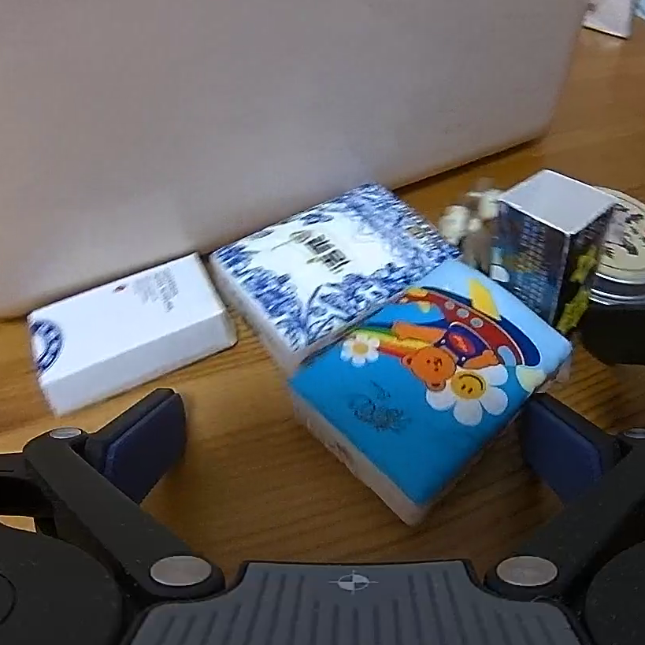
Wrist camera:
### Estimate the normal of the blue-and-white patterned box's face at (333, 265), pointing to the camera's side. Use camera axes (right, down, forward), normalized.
x=-0.02, y=-0.62, z=-0.78

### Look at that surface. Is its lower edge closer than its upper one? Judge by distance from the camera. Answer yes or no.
yes

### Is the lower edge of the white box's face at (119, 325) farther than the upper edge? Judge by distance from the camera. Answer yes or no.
no

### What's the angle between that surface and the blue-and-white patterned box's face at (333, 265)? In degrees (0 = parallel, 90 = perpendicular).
1 degree

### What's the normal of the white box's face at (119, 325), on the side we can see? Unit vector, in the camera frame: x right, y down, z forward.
x=-0.04, y=-0.62, z=-0.78

